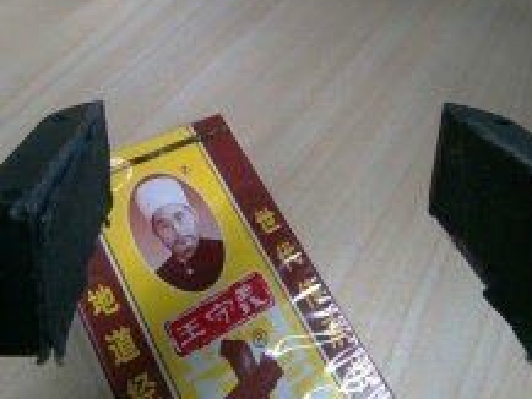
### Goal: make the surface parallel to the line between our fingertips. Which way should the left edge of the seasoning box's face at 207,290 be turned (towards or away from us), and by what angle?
turn it away from us by 14°

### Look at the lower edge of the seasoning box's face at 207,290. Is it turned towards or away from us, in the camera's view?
towards

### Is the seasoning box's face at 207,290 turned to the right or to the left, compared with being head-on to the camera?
right

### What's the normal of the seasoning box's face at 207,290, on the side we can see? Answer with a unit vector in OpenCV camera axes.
x=0.30, y=-0.40, z=-0.86

